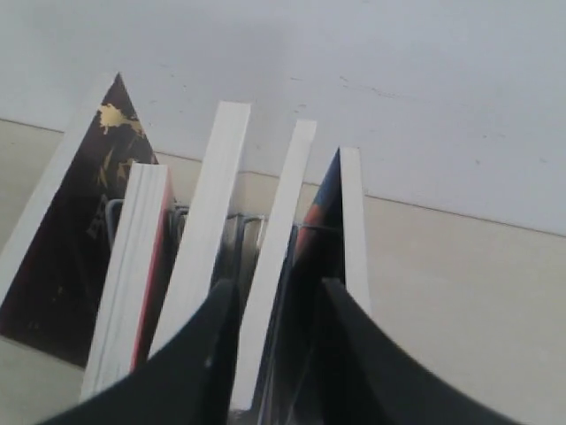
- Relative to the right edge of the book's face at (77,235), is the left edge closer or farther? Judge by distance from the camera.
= Closer
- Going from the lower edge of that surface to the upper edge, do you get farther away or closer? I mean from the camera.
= Closer
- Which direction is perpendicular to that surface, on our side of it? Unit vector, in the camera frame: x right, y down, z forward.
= (0.99, 0.13, -0.10)
